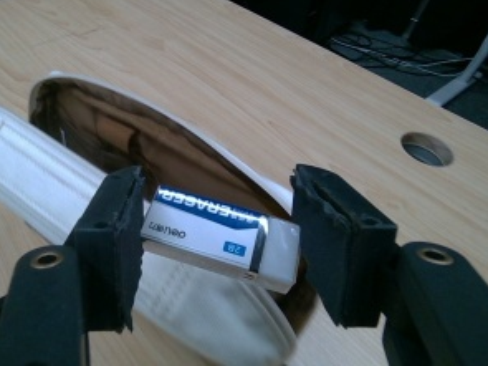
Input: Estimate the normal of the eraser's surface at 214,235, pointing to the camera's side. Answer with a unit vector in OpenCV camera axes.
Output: [0.14, -0.50, -0.85]
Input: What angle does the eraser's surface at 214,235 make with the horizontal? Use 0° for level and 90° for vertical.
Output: 11 deg
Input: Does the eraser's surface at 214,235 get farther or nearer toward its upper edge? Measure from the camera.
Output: farther
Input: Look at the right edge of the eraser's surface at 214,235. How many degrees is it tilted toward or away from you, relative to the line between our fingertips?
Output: away by 1 deg
